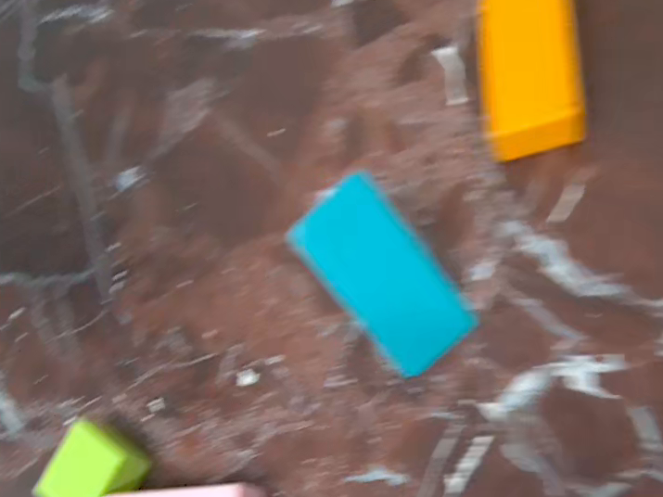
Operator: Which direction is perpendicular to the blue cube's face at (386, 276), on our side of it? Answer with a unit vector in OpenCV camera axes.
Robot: (-0.02, 0.07, -1.00)
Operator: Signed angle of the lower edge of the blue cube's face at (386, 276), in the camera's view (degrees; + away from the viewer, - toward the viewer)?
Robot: 6
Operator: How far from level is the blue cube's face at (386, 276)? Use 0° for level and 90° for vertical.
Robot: 43°
